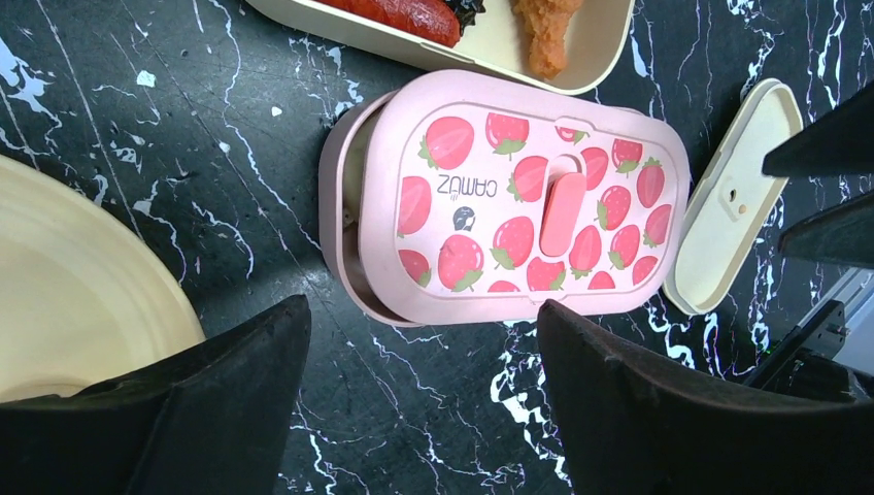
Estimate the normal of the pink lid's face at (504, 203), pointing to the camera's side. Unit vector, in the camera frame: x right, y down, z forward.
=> [0.45, 0.17, -0.88]
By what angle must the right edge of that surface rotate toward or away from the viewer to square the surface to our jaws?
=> Turn it toward the viewer by 26 deg
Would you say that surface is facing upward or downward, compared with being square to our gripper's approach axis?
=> Upward
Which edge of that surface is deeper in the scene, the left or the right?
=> The right edge
